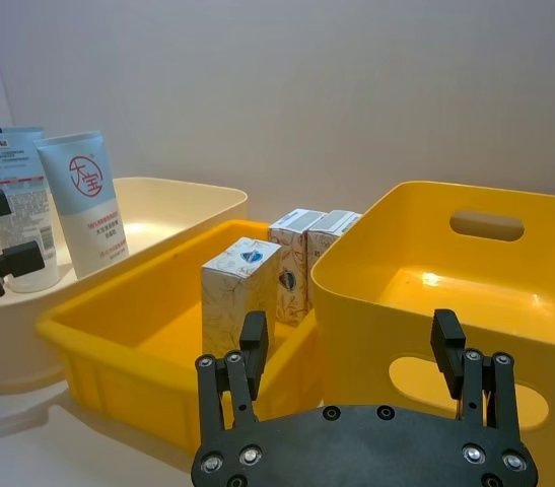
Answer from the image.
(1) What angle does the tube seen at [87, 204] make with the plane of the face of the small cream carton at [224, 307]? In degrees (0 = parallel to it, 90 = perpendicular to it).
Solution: 8°
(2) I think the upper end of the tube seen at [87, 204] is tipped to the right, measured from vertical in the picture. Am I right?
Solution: no
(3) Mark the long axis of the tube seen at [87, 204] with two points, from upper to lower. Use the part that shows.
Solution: [71, 132] and [102, 272]
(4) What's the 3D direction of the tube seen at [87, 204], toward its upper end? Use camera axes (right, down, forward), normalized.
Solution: [-0.13, -0.97, -0.20]
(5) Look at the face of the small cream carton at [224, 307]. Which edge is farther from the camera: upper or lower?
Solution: lower
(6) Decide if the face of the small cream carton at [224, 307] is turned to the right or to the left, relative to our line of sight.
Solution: left
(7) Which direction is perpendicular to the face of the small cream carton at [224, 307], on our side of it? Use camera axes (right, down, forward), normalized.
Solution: [-0.40, 0.37, -0.84]
